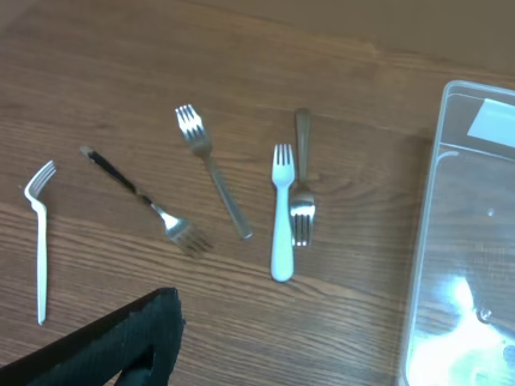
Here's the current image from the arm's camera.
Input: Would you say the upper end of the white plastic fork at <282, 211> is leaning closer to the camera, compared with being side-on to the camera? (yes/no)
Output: No.
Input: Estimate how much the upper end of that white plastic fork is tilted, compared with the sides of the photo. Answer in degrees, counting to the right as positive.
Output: 0
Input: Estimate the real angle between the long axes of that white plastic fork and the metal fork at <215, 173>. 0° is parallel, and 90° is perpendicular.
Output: 27 degrees.
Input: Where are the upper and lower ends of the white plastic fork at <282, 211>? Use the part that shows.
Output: <283, 144> and <282, 281>
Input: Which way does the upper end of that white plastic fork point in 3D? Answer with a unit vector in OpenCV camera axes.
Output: (0.03, -0.86, 0.51)
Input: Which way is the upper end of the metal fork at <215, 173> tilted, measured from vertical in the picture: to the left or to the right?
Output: Left.
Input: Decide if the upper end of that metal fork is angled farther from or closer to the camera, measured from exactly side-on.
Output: Farther.
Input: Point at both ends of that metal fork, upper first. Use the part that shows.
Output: <181, 106> and <247, 237>
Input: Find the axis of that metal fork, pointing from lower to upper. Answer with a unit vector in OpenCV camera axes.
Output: (-0.42, -0.78, 0.46)
